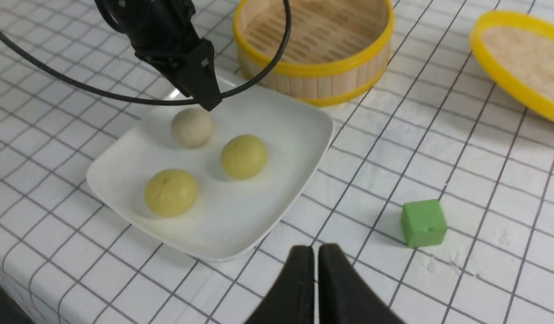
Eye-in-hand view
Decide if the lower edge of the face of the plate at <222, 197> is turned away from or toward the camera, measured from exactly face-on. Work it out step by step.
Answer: Normal (right, down, forward): x=-0.10, y=-0.61, z=-0.78
Result: toward
